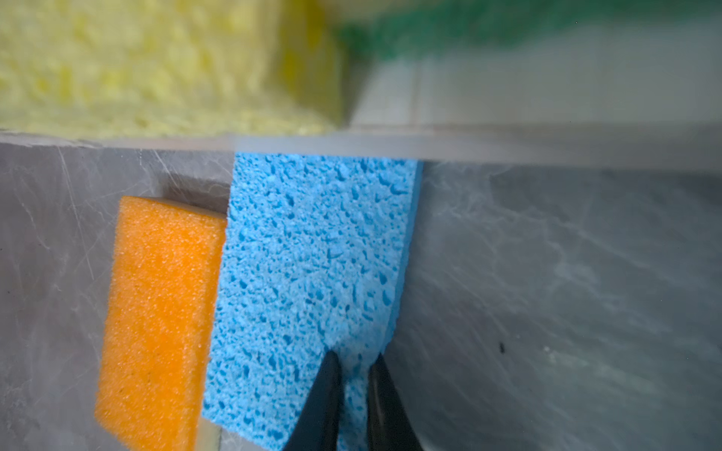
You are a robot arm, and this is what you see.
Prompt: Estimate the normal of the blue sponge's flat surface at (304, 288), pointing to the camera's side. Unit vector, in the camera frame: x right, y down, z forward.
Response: [-0.32, 0.00, -0.95]

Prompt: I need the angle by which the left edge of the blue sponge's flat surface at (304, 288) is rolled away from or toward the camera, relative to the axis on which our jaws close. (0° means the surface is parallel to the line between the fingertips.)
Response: 21° away

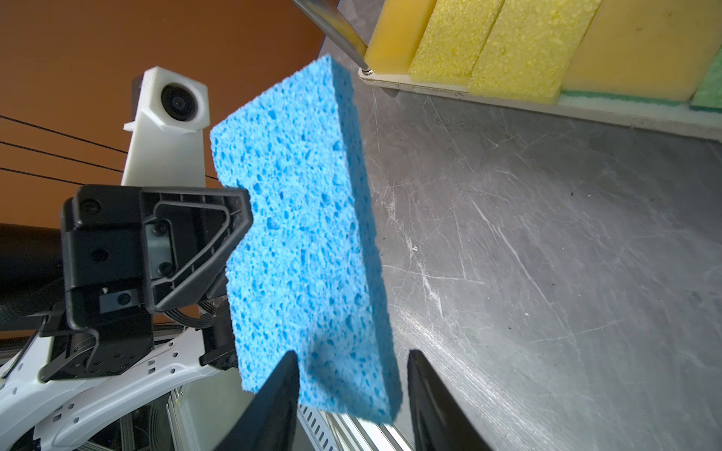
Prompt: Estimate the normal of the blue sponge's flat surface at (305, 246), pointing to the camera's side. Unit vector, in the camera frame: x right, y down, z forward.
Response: [-0.47, 0.09, -0.88]

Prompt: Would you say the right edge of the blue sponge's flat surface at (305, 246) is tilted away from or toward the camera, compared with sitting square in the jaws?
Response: toward

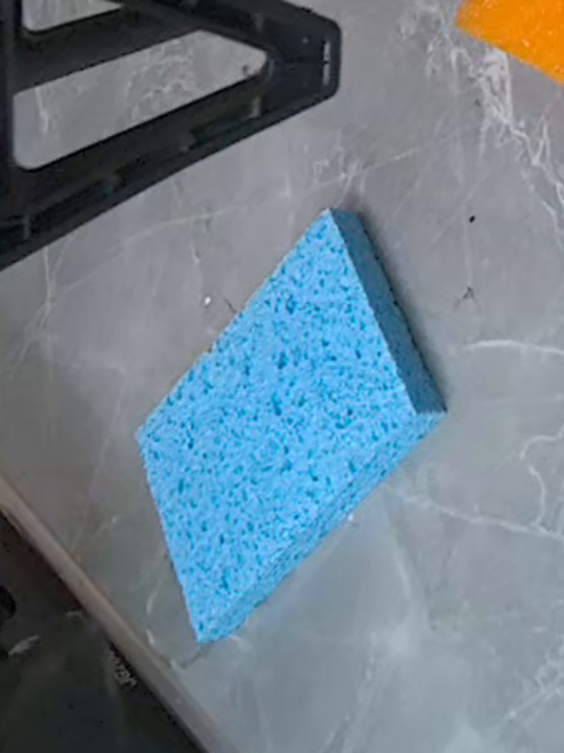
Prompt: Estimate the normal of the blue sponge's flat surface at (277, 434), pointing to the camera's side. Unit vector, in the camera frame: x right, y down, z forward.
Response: [-0.76, 0.00, -0.65]

